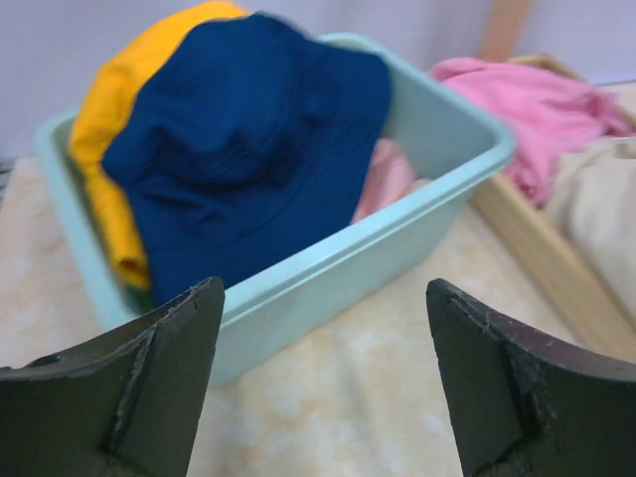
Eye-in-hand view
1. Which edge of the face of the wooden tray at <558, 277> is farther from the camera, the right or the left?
Left.
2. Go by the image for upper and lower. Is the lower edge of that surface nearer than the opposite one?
Nope.
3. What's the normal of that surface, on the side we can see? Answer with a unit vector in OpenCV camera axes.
x=-0.95, y=0.25, z=-0.21
